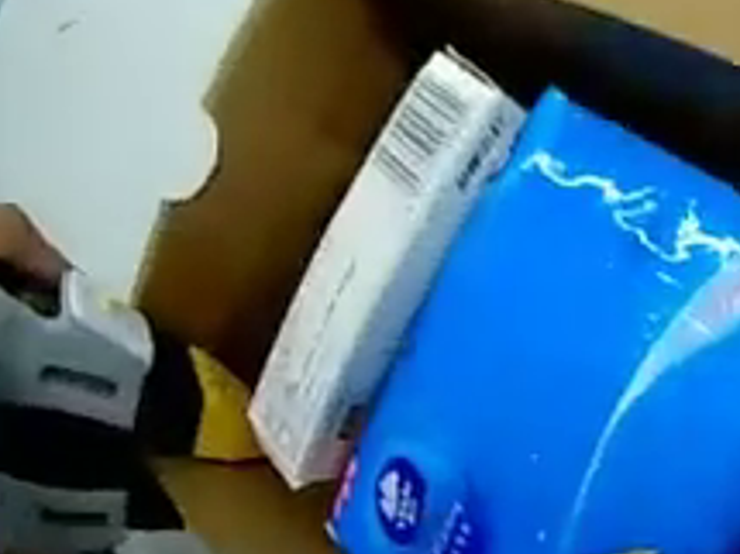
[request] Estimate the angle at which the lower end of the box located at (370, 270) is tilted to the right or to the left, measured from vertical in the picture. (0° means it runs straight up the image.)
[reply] To the left by 26 degrees.
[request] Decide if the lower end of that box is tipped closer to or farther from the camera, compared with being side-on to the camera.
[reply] Farther from the camera.
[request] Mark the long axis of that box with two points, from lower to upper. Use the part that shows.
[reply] (286, 480) and (482, 73)
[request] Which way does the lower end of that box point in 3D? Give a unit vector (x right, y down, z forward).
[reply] x=-0.47, y=0.86, z=0.21
